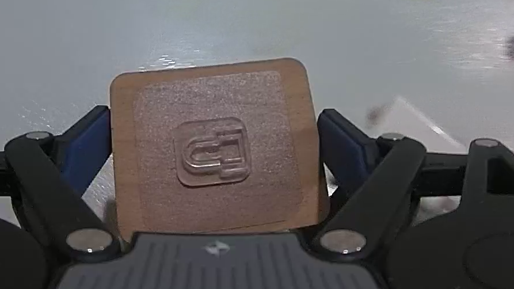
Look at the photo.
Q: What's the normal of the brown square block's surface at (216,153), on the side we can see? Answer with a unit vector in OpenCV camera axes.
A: (0.14, -0.10, -0.98)
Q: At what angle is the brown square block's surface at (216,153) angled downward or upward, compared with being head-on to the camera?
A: upward by 5 deg
